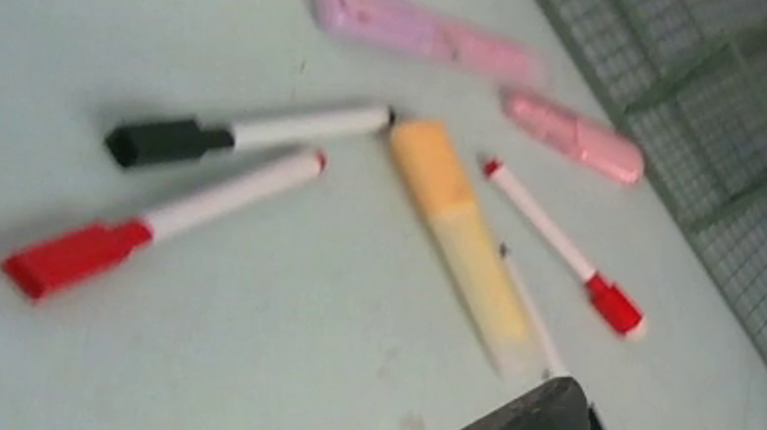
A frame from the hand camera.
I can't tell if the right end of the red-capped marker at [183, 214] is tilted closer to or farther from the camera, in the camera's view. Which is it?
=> Farther
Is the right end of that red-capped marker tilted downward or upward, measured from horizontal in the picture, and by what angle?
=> 22° up
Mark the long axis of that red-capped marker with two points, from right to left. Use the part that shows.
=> [324, 157] and [12, 281]
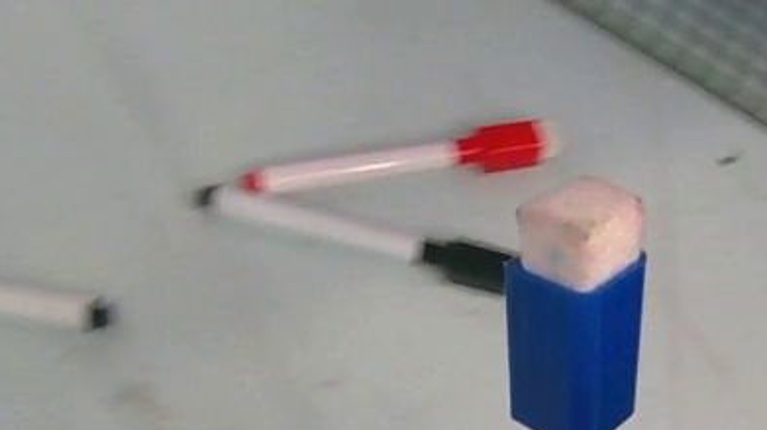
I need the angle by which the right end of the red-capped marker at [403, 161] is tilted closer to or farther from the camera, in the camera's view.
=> 11° farther
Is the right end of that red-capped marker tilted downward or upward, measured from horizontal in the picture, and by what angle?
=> 8° up
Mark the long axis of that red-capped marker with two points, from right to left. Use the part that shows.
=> [558, 138] and [240, 185]
